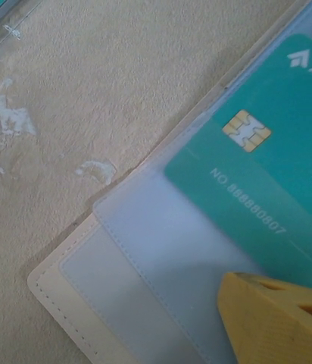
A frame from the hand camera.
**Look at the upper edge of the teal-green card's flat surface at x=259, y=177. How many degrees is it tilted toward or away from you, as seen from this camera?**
8° away from me

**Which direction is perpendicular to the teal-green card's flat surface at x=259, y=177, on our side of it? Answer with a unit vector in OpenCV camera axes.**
(-0.07, -0.12, -0.99)

